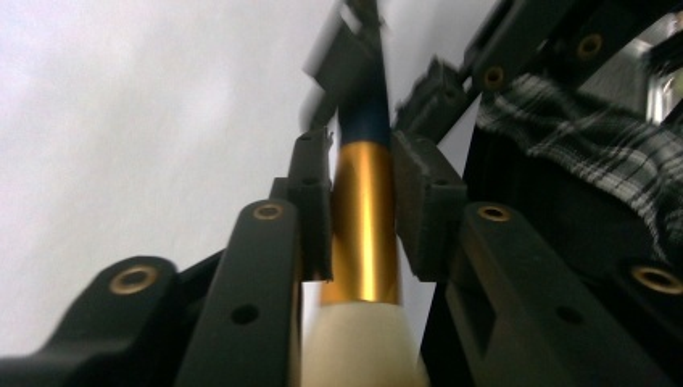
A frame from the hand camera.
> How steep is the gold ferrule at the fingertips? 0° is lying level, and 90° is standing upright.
0°
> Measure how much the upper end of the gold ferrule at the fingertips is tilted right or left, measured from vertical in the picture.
Left by 2°
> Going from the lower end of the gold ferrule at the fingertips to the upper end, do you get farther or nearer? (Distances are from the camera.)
Farther
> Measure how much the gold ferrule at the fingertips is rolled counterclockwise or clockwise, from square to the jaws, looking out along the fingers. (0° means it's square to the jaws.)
Counterclockwise by 2°
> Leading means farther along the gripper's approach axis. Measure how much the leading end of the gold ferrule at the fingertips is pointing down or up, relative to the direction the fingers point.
Up by 58°
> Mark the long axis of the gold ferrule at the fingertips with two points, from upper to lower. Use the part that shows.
(360,142) and (367,304)
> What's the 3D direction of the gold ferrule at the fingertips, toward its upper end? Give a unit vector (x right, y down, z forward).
x=-0.03, y=-0.97, z=0.25
